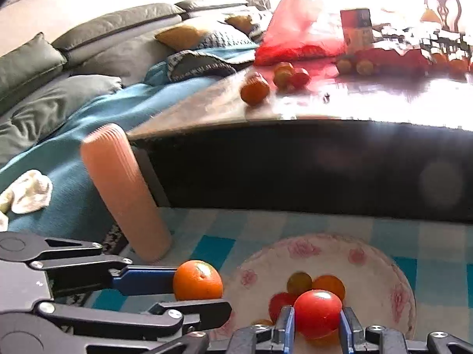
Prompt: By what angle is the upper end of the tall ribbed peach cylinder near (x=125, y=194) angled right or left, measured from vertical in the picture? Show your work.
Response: Ends: upper (x=97, y=129); lower (x=160, y=258)
Result: Left by 26°

